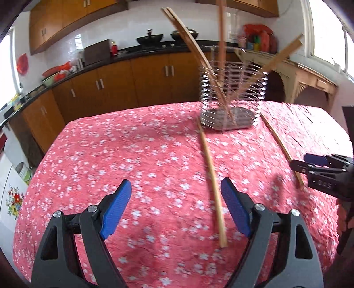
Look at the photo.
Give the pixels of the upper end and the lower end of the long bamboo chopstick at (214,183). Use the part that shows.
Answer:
(198,118) and (225,247)
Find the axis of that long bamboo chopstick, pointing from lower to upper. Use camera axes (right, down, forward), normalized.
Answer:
(-0.01, -0.66, 0.75)
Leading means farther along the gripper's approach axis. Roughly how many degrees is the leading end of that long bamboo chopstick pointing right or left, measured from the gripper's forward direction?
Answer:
0°
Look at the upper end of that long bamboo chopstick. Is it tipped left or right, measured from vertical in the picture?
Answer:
Left
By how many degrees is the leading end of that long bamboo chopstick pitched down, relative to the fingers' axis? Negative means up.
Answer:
-26
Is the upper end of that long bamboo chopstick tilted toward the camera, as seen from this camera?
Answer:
No
